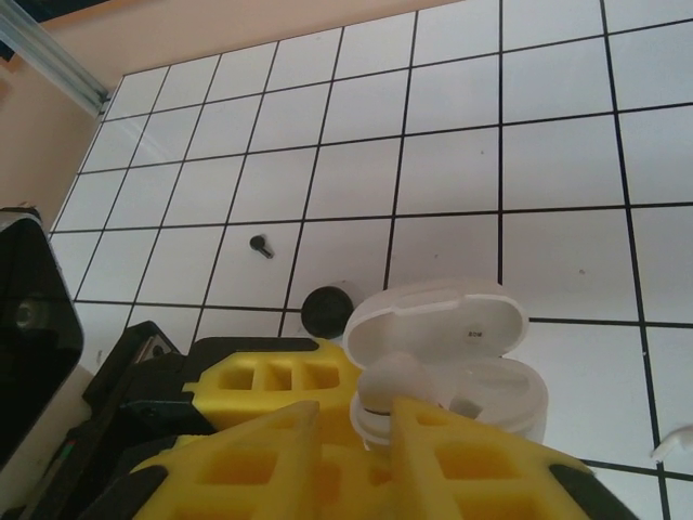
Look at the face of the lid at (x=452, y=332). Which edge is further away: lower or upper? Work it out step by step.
Normal (right, down, forward): [-0.09, 0.56, -0.82]
Result: The lower edge

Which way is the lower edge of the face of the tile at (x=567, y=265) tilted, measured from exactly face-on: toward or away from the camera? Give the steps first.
Normal (right, down, forward): [-0.33, -0.41, -0.85]
Result: Toward the camera

